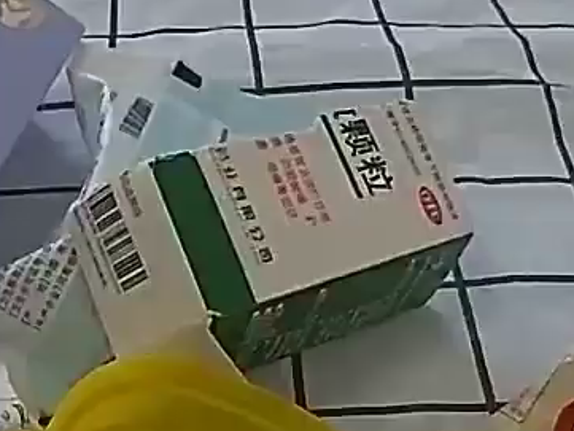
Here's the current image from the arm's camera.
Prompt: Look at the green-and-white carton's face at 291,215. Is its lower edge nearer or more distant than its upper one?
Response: Nearer

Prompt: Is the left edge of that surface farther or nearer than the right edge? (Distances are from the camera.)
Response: Nearer

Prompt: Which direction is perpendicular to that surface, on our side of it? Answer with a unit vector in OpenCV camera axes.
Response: [0.47, -0.38, -0.80]

